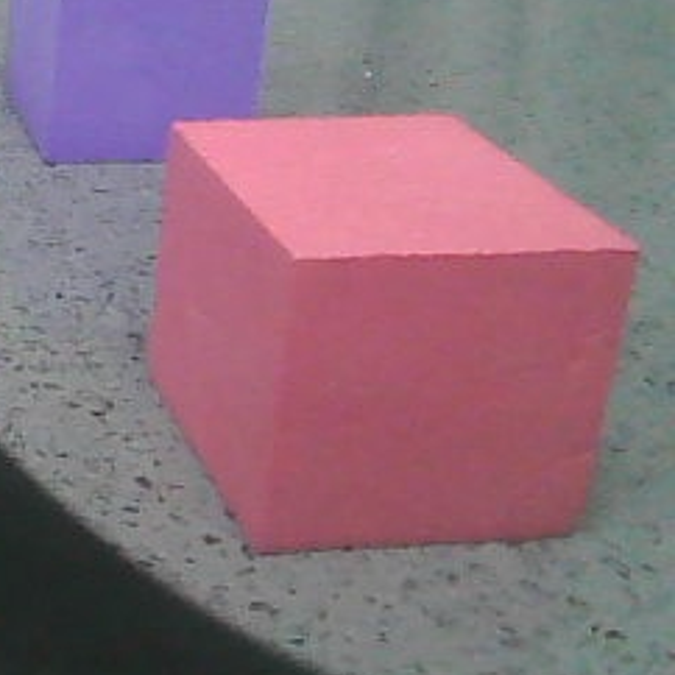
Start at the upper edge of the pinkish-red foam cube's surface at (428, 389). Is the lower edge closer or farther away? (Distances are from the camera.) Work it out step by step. Normal (right, down, forward): (0.38, 0.50, -0.78)
Result: Farther away.
